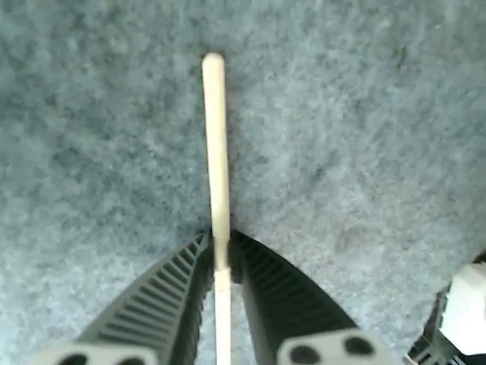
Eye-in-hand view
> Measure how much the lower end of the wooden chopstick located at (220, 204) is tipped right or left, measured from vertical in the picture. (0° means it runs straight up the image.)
2° right
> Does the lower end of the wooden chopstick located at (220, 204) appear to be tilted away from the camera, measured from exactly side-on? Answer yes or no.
yes
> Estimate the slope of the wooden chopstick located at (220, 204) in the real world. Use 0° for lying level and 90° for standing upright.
6°
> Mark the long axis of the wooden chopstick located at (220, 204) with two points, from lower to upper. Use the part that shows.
(226, 364) and (214, 53)
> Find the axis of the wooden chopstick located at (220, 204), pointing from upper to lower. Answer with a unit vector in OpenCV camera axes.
[0.01, 0.92, 0.40]
